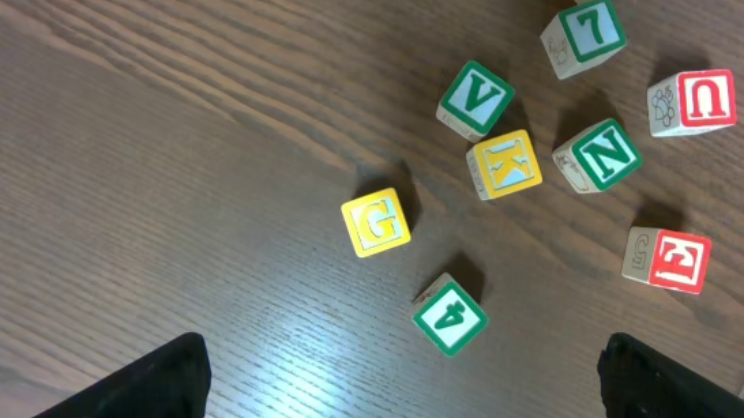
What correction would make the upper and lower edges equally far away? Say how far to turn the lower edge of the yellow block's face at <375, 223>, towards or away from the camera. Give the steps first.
Normal (right, down, forward): x=-0.06, y=0.00, z=-1.00
Result: turn it 2 degrees towards the camera
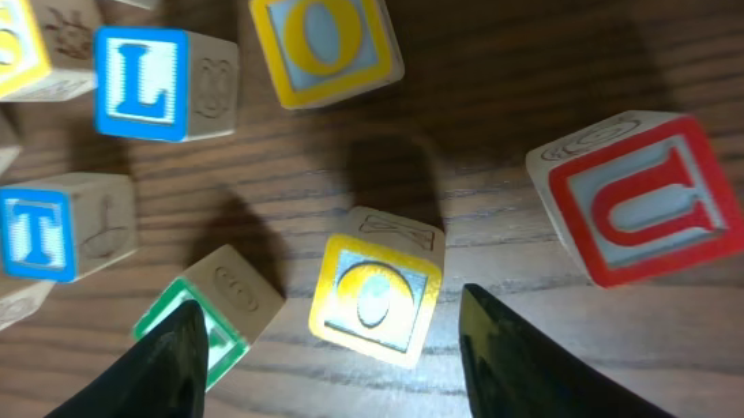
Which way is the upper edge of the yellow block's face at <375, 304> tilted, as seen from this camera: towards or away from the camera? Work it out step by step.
Normal (right, down, forward): x=-0.18, y=0.24, z=-0.95
Result: towards
